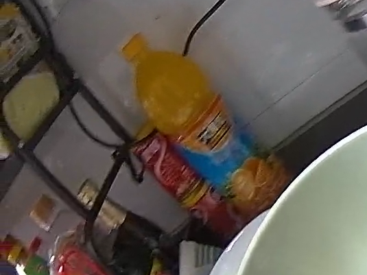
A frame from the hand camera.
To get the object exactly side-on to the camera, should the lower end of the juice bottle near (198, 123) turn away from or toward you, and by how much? Turn it 7 deg toward me
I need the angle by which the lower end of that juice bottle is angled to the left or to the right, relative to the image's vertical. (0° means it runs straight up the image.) 39 deg to the right
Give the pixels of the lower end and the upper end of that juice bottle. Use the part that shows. (269, 205) and (133, 35)
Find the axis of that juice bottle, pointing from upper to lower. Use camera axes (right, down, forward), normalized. x=0.68, y=0.73, z=0.11
